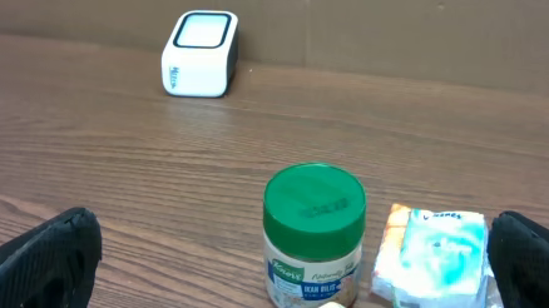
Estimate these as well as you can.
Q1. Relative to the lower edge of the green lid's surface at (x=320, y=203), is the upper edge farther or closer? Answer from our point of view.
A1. farther

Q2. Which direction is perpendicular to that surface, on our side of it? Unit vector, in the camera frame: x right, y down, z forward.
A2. (-0.01, -0.73, -0.68)

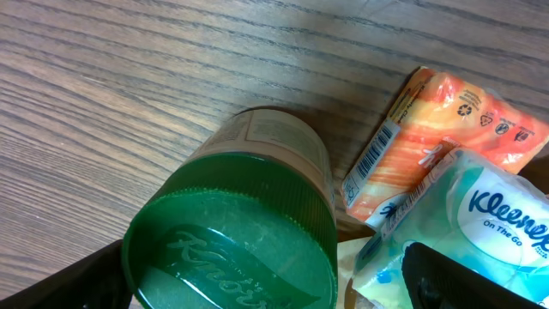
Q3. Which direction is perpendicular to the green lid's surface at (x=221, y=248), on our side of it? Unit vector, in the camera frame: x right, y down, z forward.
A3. (-0.14, 0.41, -0.90)

